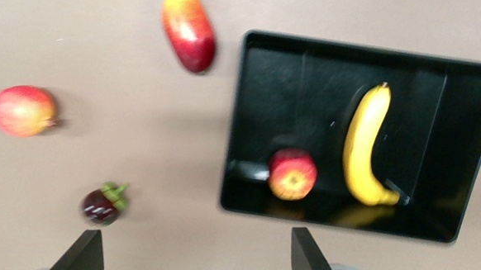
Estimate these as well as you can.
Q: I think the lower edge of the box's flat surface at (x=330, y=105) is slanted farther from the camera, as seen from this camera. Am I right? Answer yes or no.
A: yes
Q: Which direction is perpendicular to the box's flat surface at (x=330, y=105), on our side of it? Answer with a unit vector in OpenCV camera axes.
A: x=0.02, y=0.28, z=-0.96
